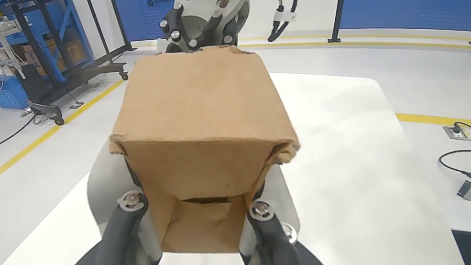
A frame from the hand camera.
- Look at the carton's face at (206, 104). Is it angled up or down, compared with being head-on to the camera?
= up
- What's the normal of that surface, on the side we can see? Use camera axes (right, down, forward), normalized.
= [0.10, -0.72, -0.69]
